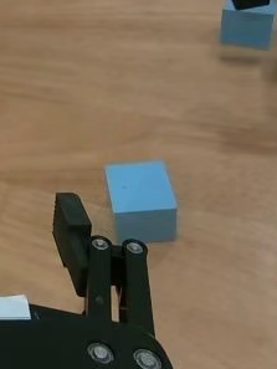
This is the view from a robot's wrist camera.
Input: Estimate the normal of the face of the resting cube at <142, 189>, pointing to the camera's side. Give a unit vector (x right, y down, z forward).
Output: [0.01, -0.60, -0.80]
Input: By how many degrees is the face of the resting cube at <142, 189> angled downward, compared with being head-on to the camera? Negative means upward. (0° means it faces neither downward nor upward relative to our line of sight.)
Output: -37
